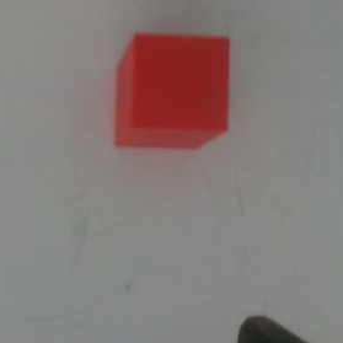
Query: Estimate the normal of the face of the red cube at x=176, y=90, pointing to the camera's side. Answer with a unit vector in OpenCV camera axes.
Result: (0.24, -0.12, -0.96)
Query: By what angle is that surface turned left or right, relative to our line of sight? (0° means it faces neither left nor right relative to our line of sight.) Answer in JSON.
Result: {"direction": "right", "degrees": 14}
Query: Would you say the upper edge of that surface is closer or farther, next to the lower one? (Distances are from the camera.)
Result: farther
